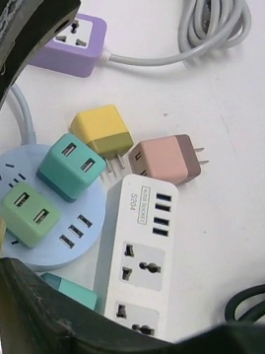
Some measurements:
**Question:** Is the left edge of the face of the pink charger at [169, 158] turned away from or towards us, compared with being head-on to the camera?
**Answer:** towards

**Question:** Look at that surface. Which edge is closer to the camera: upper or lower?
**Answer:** lower

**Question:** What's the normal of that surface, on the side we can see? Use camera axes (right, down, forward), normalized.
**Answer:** (0.39, -0.37, -0.84)

